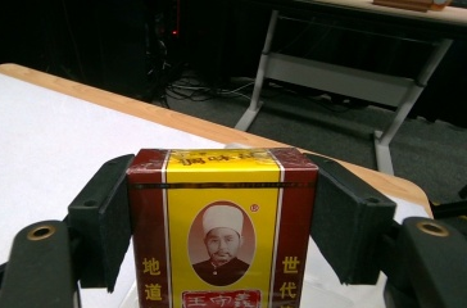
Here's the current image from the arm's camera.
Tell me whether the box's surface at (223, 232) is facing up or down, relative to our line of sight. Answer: down
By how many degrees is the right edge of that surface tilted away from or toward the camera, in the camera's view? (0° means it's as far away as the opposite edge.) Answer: 7 degrees away
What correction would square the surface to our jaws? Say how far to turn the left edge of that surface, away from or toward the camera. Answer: 0 degrees
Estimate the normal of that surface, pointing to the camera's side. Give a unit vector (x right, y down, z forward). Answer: x=0.14, y=0.28, z=-0.95
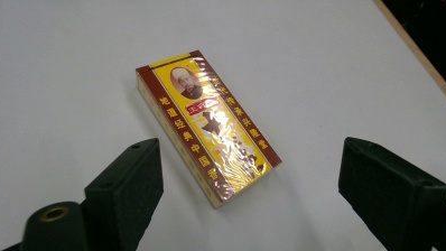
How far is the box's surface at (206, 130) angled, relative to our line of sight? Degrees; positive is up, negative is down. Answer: 28
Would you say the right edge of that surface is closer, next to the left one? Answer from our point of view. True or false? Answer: false
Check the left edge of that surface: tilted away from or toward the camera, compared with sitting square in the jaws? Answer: toward
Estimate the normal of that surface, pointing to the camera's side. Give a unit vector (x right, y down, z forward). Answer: x=0.27, y=-0.47, z=-0.84
